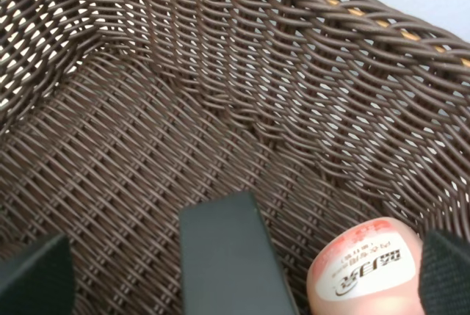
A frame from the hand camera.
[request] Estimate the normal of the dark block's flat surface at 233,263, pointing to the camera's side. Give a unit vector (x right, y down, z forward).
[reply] (-0.18, -0.86, -0.48)
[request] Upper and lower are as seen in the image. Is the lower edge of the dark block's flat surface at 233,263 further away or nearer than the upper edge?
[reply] Nearer.
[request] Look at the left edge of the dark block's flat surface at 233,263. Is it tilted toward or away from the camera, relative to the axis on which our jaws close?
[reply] Away.
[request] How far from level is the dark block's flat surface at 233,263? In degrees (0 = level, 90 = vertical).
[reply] 37 degrees.
